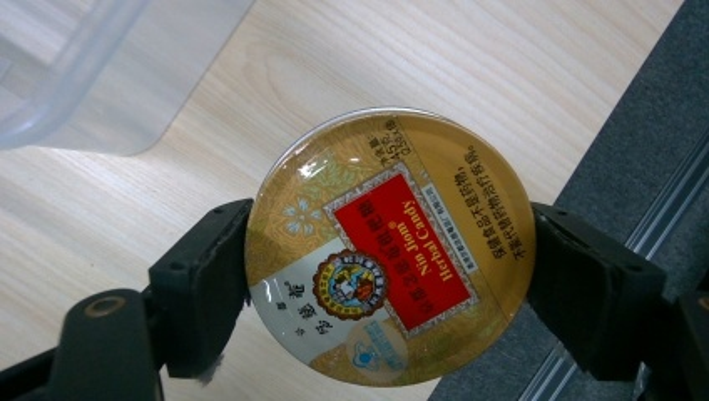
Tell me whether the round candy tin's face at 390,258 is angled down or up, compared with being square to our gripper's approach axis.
up

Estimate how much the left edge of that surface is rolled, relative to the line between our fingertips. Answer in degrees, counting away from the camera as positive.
-2

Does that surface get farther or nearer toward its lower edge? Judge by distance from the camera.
farther

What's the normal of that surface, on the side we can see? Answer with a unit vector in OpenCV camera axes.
[0.05, 0.16, -0.99]

